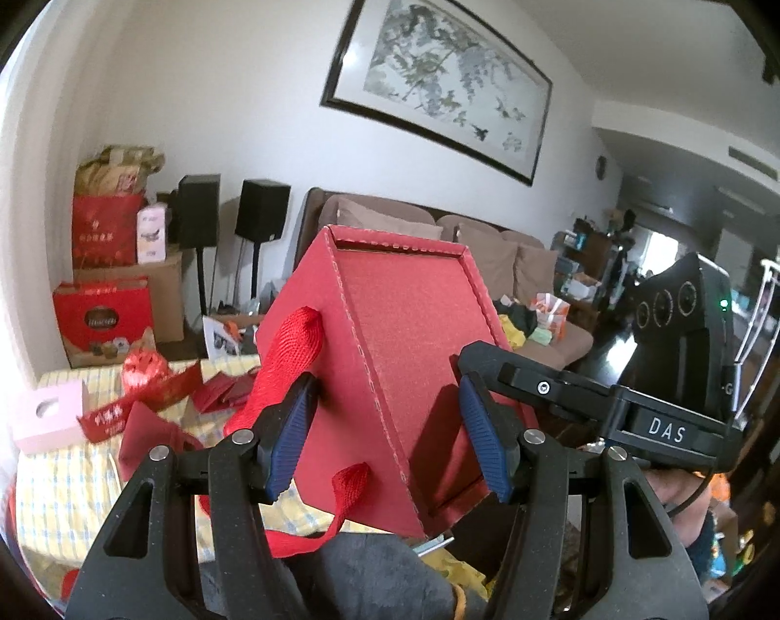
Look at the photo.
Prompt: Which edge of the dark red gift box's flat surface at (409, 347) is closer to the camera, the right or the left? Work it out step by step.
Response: Normal (right, down, forward): (0.56, -0.36, -0.74)
Result: The left edge

